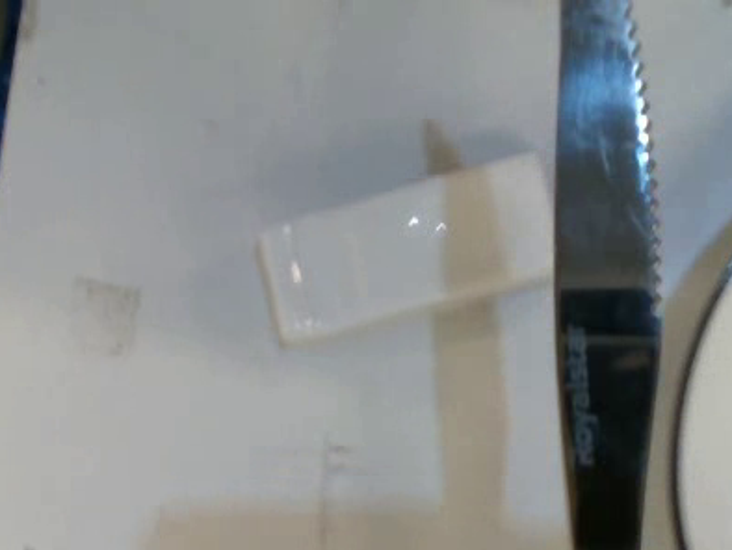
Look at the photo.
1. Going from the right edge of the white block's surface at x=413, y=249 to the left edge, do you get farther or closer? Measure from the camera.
farther
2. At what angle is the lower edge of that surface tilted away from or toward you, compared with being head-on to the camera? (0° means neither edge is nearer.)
toward me by 8 degrees
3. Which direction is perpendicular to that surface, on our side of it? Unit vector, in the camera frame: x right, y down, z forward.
[-0.20, -0.12, -0.97]
